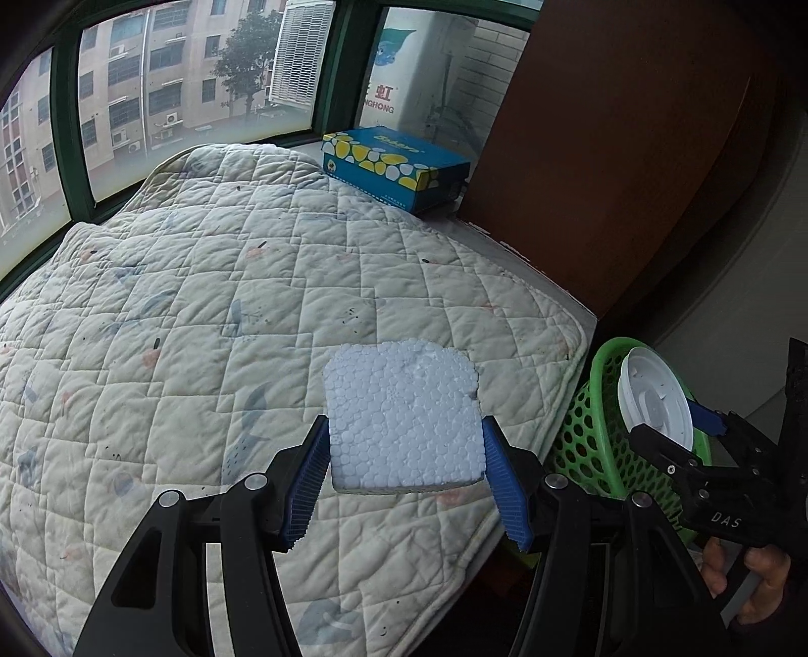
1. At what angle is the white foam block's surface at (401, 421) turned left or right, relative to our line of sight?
2° right
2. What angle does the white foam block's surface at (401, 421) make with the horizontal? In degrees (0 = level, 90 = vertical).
11°
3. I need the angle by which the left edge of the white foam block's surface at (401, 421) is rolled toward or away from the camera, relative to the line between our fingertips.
2° toward
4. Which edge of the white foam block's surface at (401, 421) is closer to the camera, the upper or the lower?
Lower
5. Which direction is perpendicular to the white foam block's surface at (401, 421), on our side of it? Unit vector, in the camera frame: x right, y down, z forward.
(0.05, -0.57, -0.82)
